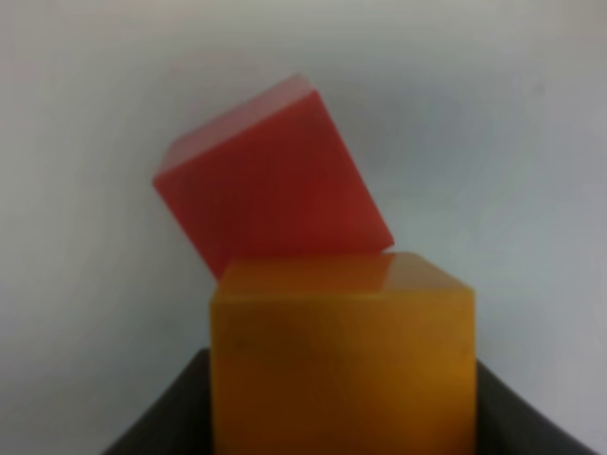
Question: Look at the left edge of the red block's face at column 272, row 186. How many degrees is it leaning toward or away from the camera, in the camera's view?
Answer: 6 degrees toward the camera

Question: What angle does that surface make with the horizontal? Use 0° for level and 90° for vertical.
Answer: 3 degrees

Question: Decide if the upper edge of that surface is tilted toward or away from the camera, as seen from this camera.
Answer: Toward the camera

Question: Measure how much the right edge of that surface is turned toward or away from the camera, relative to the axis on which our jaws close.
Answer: 8 degrees away from the camera

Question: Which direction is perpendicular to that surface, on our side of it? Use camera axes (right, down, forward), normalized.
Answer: x=0.14, y=0.36, z=-0.92

